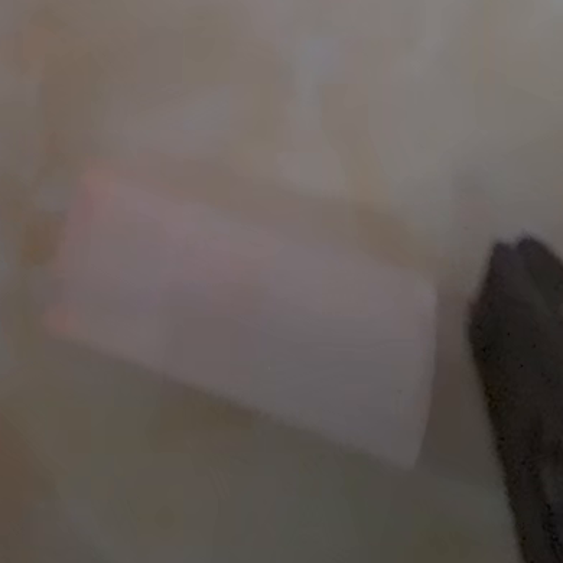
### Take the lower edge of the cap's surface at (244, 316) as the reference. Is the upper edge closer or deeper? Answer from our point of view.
closer

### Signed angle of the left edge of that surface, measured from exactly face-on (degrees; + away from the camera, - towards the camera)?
5

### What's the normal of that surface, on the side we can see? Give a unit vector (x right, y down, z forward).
x=-0.05, y=0.20, z=-0.98

